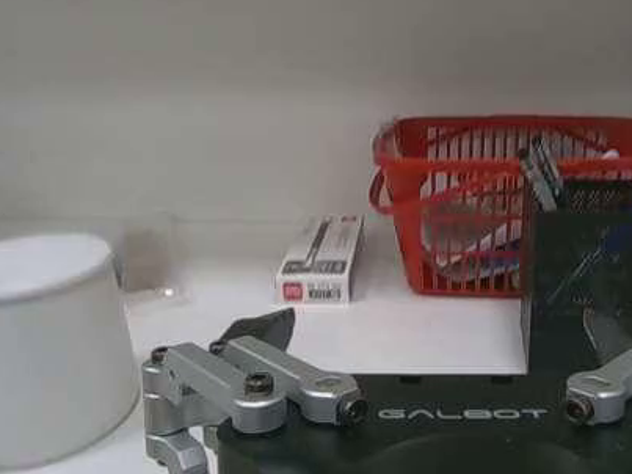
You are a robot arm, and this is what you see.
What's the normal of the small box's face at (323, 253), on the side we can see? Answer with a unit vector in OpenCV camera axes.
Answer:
[-0.07, -0.93, -0.36]
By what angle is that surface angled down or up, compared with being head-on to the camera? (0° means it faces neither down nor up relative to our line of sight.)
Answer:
68° up.
